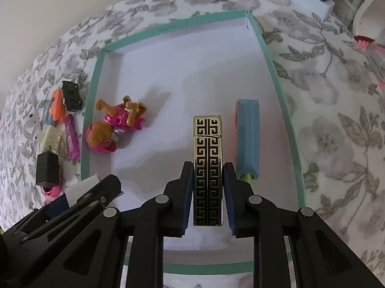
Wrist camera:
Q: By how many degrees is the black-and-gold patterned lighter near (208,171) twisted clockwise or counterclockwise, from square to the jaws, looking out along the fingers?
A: 1° clockwise
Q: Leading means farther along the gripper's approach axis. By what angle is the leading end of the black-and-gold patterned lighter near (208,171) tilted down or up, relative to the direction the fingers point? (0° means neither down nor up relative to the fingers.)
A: 56° up
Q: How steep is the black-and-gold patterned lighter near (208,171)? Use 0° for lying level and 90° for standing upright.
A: 1°
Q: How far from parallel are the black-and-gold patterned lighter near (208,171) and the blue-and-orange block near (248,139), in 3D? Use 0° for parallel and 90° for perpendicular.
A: 4°
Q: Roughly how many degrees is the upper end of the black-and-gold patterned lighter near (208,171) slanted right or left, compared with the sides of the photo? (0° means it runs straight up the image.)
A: 1° right
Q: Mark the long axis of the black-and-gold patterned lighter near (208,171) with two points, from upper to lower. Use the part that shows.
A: (208,115) and (207,226)
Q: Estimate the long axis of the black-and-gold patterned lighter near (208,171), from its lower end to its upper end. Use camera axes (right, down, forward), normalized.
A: x=0.03, y=-0.98, z=0.20
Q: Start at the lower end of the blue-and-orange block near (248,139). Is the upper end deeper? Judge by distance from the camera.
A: yes
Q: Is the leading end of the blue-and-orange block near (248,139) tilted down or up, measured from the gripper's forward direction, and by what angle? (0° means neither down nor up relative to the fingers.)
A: 58° up
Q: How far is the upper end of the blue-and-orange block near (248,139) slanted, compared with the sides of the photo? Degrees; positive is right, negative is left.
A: 2
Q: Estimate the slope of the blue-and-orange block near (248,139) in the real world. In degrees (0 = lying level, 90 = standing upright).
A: 0°
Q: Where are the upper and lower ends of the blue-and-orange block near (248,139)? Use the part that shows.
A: (249,99) and (246,179)
